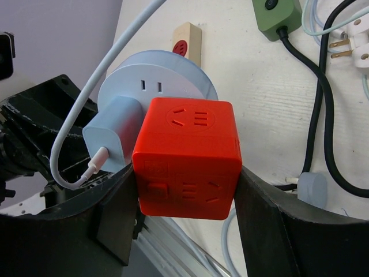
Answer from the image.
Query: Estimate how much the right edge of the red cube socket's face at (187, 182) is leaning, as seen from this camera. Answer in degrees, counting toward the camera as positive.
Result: 6
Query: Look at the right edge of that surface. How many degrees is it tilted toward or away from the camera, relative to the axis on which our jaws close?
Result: 4° toward
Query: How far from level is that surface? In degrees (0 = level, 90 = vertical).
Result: 54°
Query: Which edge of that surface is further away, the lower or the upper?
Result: Lower
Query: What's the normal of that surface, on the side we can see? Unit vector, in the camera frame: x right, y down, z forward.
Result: x=-0.08, y=0.51, z=-0.86
